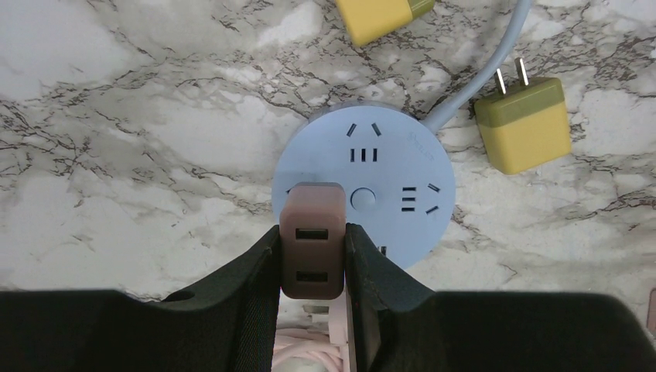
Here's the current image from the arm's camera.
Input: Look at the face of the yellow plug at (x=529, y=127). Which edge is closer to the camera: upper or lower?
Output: Upper
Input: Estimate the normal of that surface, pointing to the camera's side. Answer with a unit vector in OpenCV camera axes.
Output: [-0.03, 0.33, -0.94]
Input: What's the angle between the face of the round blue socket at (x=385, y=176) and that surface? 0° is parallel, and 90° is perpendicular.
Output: 3 deg
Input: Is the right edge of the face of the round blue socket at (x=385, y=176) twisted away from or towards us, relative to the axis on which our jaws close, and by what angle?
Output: 0 deg
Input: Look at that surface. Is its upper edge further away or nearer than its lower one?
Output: Nearer
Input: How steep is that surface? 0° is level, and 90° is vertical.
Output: 1 deg
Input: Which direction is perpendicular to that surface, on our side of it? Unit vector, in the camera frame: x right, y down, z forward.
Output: [0.00, 0.30, -0.95]
